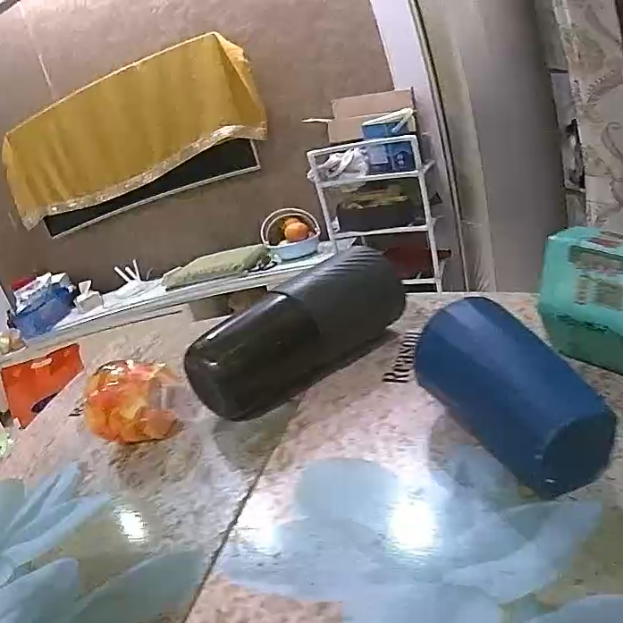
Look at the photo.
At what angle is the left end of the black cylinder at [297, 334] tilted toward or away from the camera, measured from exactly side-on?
Toward by 26°
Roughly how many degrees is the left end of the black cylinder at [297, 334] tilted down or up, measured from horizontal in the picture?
Down by 33°
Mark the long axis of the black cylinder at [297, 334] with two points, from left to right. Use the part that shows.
[201, 401] and [397, 274]
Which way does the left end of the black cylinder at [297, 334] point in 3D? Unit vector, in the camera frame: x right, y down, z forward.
x=-0.74, y=0.49, z=-0.46
